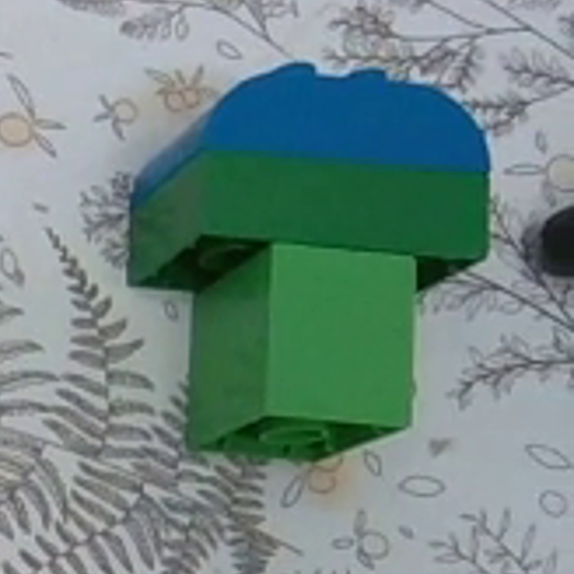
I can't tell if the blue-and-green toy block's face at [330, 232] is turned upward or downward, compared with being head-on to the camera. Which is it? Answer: upward
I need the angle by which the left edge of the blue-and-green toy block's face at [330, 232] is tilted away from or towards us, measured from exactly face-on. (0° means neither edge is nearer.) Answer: 34° towards us
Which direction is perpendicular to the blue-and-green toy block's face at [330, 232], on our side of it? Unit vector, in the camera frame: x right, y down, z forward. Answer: x=0.51, y=-0.31, z=-0.80
